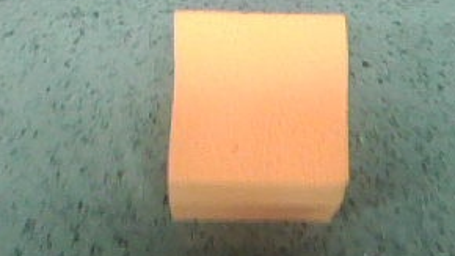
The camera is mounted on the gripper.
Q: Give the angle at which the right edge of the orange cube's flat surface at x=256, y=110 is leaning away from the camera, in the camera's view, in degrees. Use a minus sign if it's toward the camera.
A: 3
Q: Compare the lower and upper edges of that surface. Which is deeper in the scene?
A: upper
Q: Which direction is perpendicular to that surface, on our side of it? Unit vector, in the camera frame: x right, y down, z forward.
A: x=0.02, y=-0.28, z=-0.96
